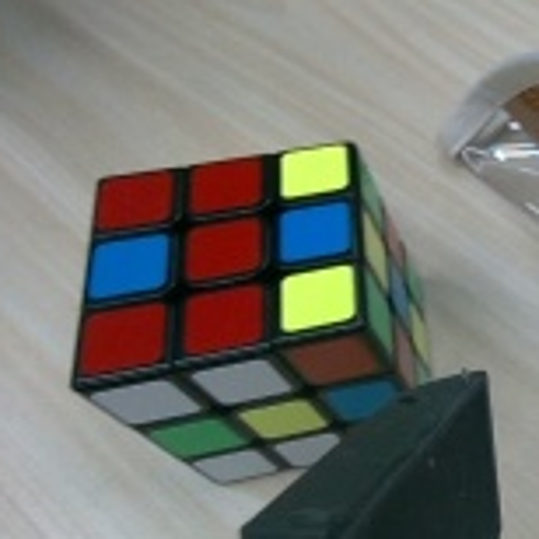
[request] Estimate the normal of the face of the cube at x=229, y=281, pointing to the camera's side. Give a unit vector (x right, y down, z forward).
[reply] [-0.39, -0.57, -0.73]
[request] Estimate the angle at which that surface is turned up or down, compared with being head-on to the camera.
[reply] 38° up
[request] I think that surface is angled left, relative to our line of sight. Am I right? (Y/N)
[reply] Y
